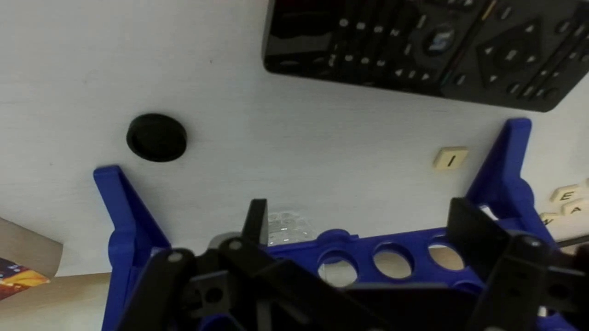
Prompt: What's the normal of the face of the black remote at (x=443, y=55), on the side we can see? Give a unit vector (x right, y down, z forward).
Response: (0.09, 0.74, -0.67)

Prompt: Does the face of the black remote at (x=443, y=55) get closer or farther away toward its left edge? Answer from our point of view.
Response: closer

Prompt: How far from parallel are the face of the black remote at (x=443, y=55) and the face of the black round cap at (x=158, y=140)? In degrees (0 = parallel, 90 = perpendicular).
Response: 3 degrees

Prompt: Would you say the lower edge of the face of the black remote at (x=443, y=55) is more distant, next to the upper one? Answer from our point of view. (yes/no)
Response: yes

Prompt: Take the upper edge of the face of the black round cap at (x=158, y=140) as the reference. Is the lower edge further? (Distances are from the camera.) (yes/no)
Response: yes

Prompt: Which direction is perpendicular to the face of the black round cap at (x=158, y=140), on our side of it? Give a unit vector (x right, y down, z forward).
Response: (0.11, 0.71, -0.70)

